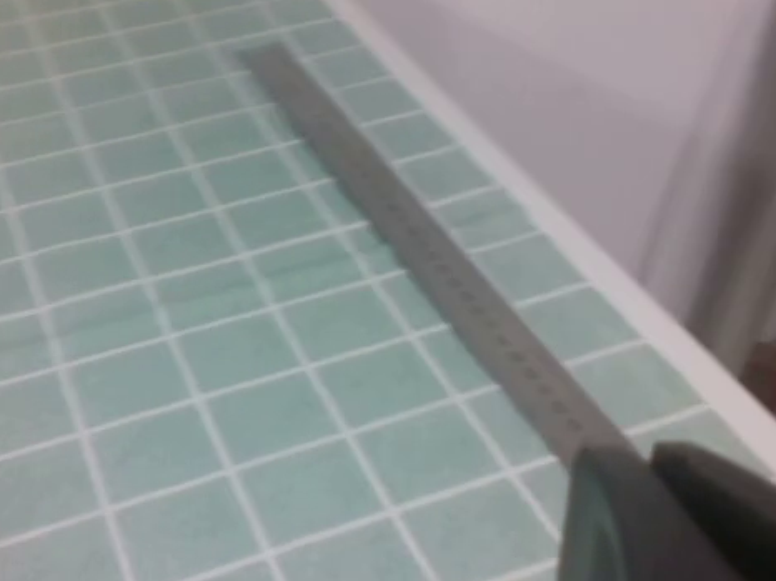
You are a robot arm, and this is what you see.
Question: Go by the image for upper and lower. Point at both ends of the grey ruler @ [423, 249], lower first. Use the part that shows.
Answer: [600, 462] and [251, 39]

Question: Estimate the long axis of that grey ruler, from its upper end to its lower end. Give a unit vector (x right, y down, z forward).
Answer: x=0.45, y=0.60, z=-0.66

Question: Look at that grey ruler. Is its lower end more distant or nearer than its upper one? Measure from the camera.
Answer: Nearer

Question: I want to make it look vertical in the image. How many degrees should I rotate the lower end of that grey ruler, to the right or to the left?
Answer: Turn it 40 deg left

